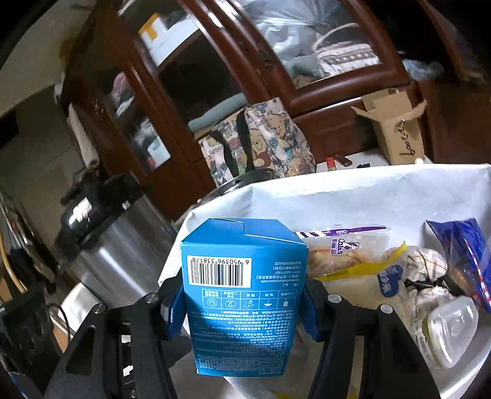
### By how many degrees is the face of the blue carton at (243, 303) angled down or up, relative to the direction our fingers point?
10° up

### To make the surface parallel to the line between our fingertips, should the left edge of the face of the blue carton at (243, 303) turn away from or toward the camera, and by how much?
turn it 1° toward the camera

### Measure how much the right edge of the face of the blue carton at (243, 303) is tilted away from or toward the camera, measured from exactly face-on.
0°

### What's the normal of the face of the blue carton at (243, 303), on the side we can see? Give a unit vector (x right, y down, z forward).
(0.00, 0.01, -1.00)

